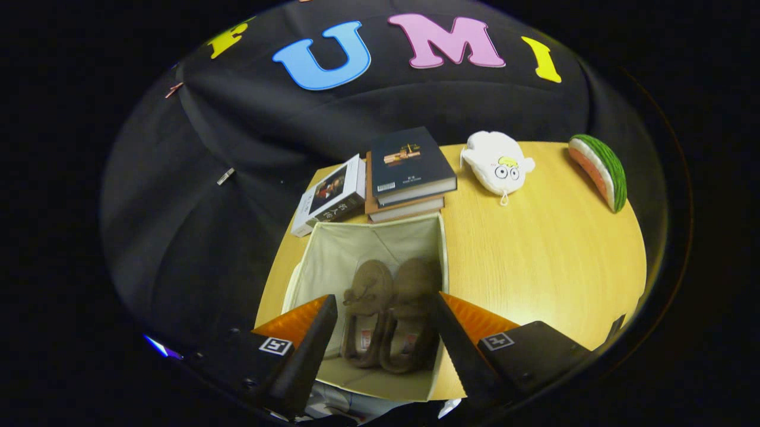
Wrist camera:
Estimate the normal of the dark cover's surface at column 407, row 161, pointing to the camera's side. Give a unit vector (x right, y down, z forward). [-0.35, -0.59, -0.72]
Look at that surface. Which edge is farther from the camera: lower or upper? Upper.
